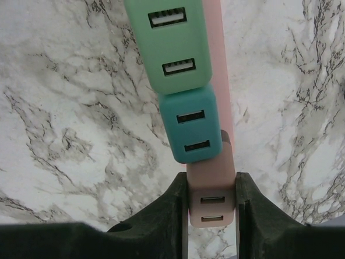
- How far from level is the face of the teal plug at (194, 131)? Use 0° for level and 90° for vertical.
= 4 deg.
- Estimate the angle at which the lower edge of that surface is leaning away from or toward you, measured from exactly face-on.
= Away from me by 38 deg.
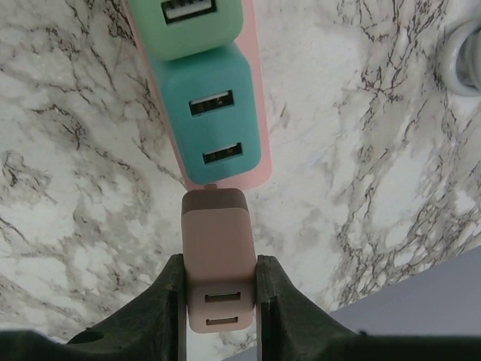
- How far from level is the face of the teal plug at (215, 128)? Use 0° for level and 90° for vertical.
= 0 deg.
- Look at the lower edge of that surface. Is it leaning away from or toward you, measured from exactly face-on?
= Away from me.
